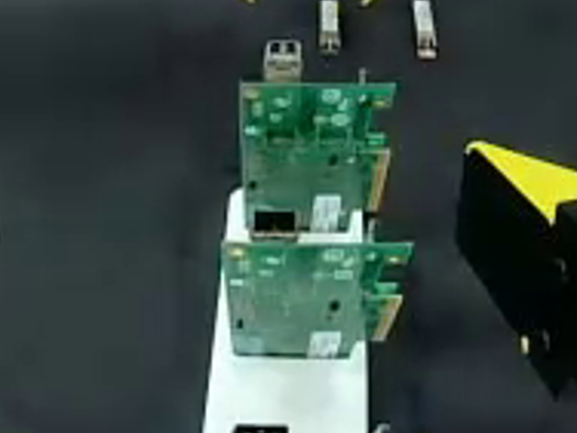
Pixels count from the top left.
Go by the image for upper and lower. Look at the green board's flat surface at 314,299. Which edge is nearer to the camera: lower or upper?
The upper edge.
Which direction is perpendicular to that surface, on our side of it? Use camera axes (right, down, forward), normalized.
x=-0.01, y=0.85, z=-0.53
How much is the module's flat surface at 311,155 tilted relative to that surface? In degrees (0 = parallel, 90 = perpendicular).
1 deg.
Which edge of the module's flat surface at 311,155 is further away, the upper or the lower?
The lower edge.
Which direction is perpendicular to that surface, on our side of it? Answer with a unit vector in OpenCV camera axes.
x=-0.03, y=0.85, z=-0.52
